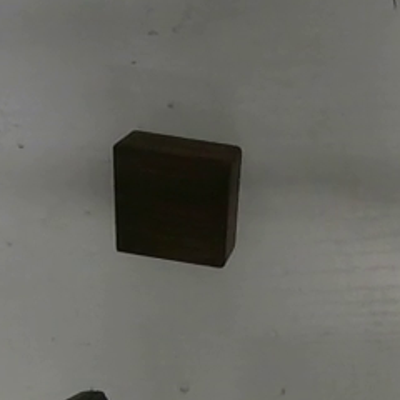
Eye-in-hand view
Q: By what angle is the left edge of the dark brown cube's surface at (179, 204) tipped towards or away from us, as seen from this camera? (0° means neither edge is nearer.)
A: away by 16°
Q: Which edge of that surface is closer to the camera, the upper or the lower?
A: upper
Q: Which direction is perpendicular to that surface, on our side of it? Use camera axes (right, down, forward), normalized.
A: (-0.23, 0.35, -0.91)
